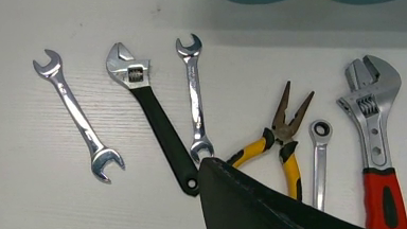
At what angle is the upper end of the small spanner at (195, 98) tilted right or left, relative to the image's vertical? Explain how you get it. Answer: Ends: upper (187, 34); lower (203, 162)
Result: Left by 7°
